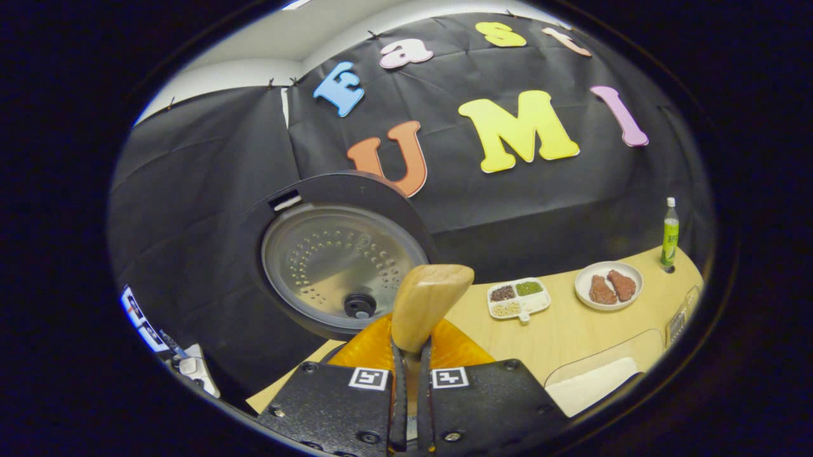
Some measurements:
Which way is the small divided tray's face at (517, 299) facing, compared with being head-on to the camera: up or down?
Up
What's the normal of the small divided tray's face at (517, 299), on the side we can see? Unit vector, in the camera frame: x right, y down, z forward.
[-0.30, -0.93, -0.20]
